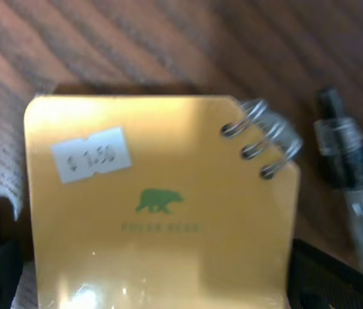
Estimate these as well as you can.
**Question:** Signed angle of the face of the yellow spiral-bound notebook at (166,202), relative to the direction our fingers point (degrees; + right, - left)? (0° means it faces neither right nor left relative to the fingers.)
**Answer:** 0

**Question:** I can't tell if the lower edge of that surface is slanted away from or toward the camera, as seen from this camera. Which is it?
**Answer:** away

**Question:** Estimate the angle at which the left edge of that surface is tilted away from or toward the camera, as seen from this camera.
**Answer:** 4 degrees toward

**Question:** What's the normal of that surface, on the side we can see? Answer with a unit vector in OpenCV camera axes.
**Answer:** x=0.12, y=0.13, z=-0.98

